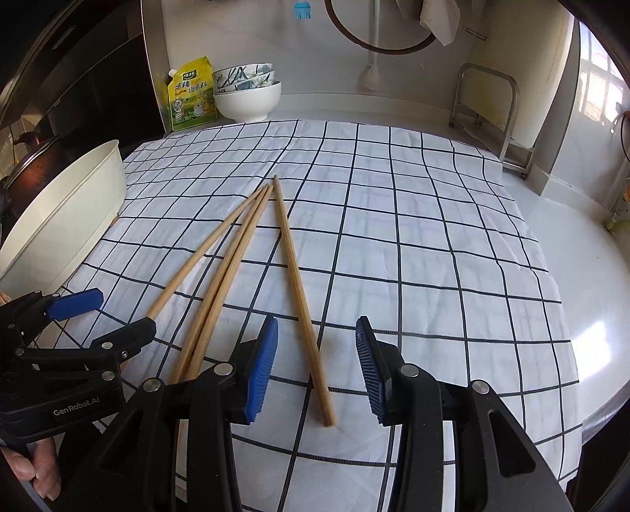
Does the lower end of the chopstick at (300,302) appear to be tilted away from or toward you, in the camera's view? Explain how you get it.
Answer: Ends: lower (331,426); upper (274,175)
Axis, upper to lower (right, down, forward): x=0.22, y=0.73, z=-0.65
Result: toward
